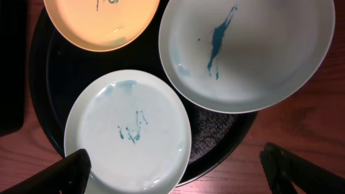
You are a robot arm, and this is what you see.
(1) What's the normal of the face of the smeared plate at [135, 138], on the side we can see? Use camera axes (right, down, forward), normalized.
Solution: x=-0.21, y=-0.04, z=-0.98
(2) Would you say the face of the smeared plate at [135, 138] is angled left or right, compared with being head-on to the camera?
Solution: Left
